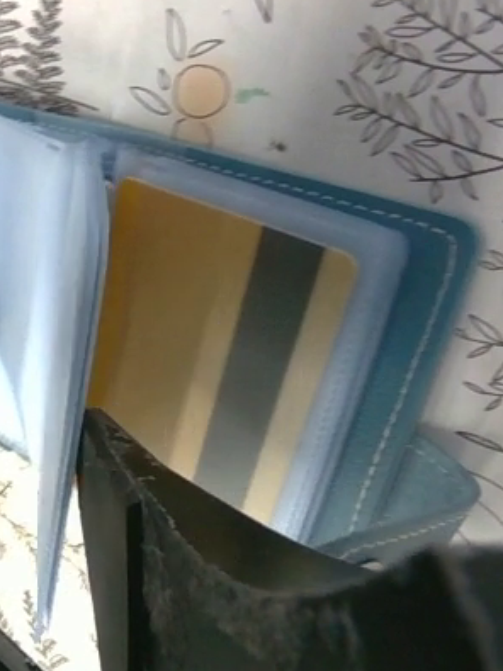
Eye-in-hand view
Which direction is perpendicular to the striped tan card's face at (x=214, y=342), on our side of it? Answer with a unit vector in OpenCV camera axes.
[-0.49, 0.26, -0.83]
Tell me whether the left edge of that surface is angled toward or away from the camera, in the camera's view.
Away
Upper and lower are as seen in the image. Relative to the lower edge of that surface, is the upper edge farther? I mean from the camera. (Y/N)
N
